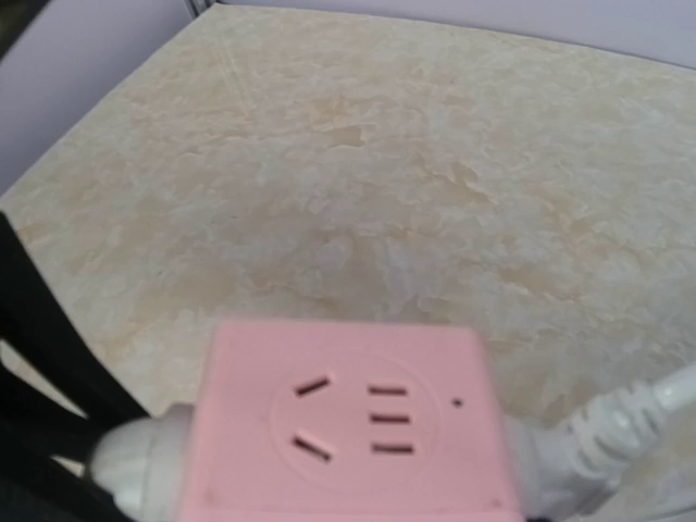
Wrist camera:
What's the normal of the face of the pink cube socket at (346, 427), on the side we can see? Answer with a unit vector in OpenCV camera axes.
x=0.05, y=-0.77, z=-0.64
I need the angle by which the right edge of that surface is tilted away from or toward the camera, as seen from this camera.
Away from the camera by 3 degrees
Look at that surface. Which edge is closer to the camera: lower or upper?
The lower edge
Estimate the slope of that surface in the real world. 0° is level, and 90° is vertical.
19 degrees
